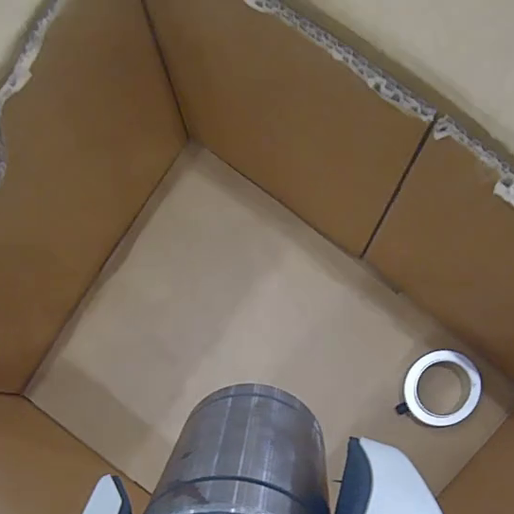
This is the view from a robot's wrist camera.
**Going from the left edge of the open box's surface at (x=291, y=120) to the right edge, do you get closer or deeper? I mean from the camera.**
Closer

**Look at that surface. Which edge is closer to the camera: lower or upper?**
The upper edge

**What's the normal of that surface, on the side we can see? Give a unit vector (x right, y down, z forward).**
x=-0.59, y=0.78, z=-0.22

